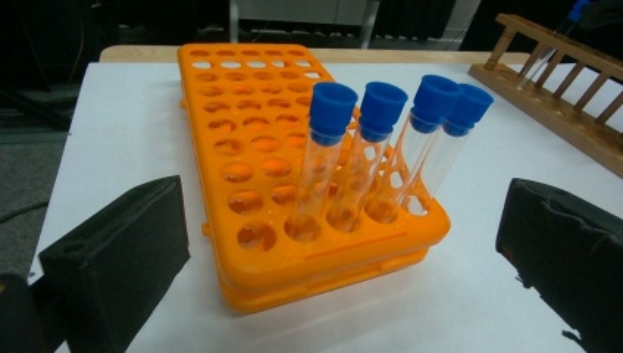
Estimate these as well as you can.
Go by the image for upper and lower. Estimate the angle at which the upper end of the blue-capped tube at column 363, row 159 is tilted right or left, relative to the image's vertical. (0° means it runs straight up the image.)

right by 20 degrees

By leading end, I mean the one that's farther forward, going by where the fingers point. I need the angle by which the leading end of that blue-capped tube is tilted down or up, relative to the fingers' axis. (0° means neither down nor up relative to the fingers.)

down by 64 degrees

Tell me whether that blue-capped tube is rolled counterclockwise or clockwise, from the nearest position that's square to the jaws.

clockwise

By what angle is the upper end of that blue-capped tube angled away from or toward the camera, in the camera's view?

toward by 40 degrees

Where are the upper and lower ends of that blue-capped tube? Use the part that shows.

column 390, row 84 and column 338, row 230

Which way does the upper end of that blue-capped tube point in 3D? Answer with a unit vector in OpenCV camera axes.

(0.16, -0.72, -0.68)

